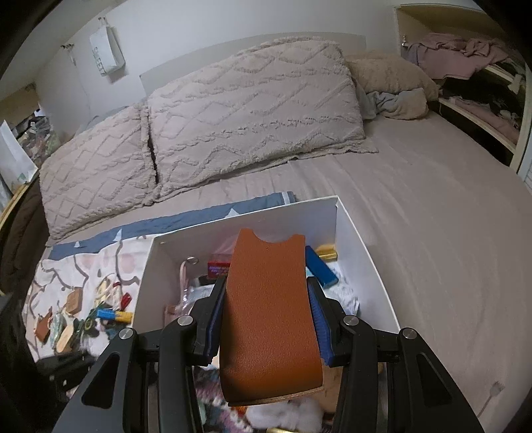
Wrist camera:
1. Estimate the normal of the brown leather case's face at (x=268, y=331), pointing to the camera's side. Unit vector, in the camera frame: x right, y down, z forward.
x=-0.02, y=-0.82, z=-0.58
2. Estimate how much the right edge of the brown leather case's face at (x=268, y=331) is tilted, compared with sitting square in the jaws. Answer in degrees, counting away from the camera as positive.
-1
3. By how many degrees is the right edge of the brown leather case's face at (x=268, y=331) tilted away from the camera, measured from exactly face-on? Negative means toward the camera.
-1
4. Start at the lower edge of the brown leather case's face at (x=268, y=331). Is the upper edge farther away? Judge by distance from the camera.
yep
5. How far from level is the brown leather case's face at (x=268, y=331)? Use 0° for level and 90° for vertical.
15°
